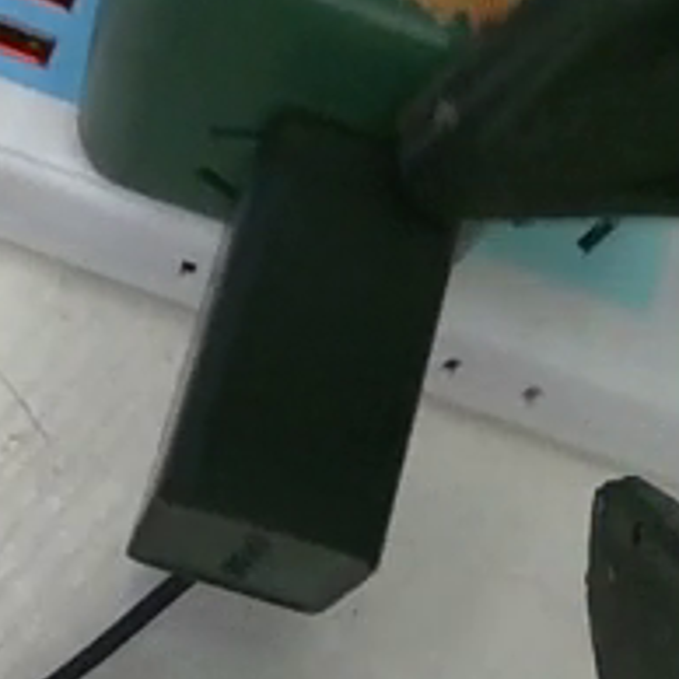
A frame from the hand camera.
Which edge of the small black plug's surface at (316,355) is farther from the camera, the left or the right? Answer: the right edge
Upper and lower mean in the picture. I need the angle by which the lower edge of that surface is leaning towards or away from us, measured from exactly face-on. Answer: towards us by 17 degrees
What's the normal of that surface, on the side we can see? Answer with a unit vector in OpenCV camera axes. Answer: (0.20, -0.30, -0.93)
